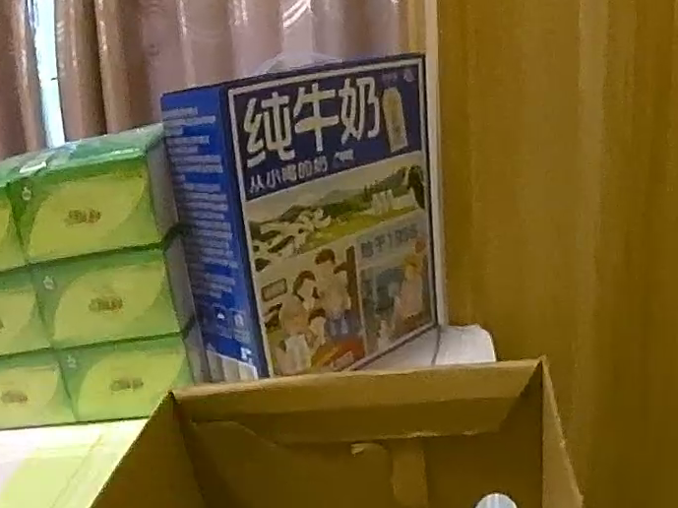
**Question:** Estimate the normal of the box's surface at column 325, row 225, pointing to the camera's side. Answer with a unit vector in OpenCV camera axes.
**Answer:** x=0.68, y=0.13, z=-0.72

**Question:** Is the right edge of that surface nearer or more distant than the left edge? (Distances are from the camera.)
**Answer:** More distant.

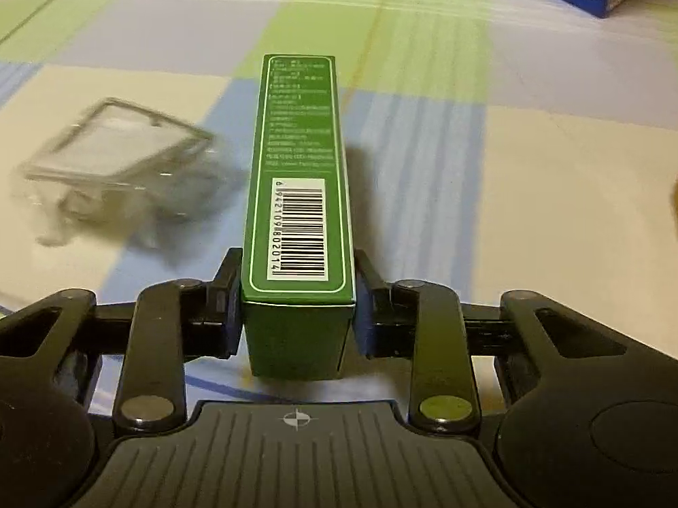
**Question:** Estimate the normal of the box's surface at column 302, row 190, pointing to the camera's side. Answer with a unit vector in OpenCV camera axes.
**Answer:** x=0.06, y=-0.56, z=-0.83

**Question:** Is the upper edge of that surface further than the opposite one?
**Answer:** Yes.

